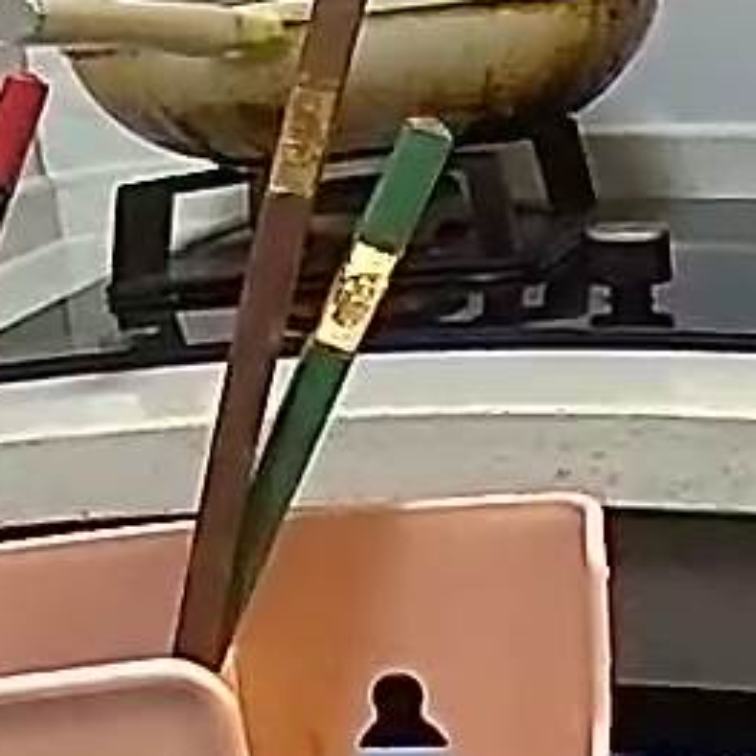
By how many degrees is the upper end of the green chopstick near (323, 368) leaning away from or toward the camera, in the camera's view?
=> 2° toward.
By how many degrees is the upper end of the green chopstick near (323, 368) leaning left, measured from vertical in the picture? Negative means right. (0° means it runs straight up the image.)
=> -23
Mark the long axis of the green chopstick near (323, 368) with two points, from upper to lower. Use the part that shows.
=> (434, 119) and (220, 622)
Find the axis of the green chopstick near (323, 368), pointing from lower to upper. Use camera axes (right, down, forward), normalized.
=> [0.37, -0.93, -0.03]
